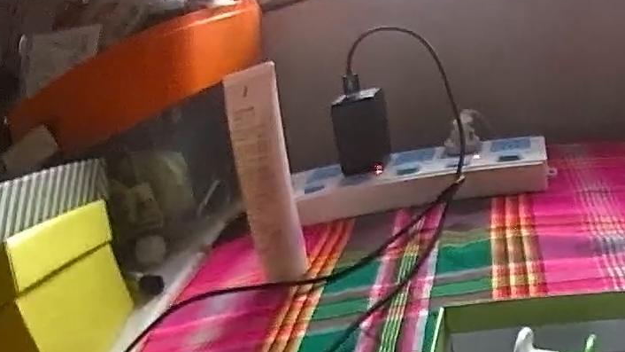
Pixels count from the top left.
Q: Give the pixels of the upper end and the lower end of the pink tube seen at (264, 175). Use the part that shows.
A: (248, 66) and (290, 284)
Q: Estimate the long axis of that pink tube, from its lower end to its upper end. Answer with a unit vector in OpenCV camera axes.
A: (-0.23, -0.95, -0.20)
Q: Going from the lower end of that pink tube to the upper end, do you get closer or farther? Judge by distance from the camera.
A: Closer.
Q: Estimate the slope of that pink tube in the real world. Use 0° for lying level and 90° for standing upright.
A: 85°.
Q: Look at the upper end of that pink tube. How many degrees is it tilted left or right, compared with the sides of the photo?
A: Left by 11°.
